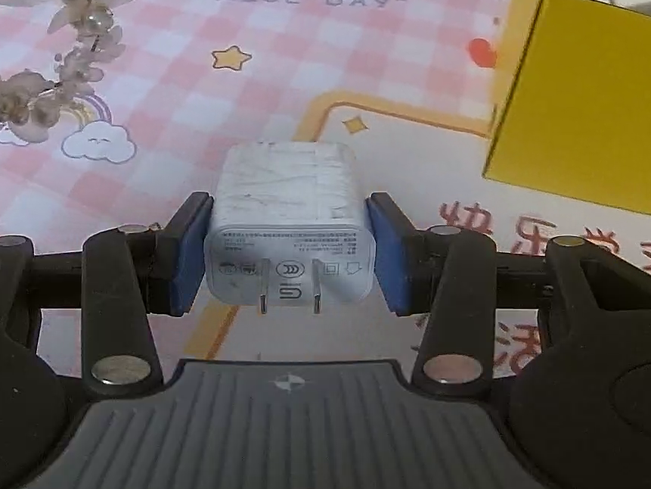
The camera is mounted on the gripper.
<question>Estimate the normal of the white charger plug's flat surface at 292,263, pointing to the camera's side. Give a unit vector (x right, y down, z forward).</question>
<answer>[0.04, 0.51, -0.86]</answer>
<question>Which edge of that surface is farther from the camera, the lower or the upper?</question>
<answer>Lower</answer>
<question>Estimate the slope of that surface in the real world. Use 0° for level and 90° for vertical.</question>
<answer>64 deg</answer>
